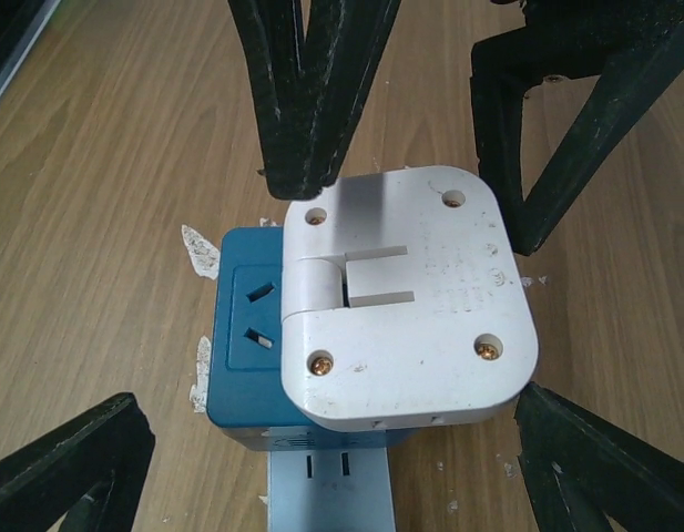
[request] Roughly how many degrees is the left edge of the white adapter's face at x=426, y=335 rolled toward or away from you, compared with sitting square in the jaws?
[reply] Away from me by 9 degrees
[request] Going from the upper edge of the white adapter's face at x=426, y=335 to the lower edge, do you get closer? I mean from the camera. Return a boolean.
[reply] True
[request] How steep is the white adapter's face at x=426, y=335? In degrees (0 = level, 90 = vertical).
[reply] 11 degrees
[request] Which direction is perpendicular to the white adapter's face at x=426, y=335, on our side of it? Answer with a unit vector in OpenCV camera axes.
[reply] [-0.14, -0.47, -0.87]
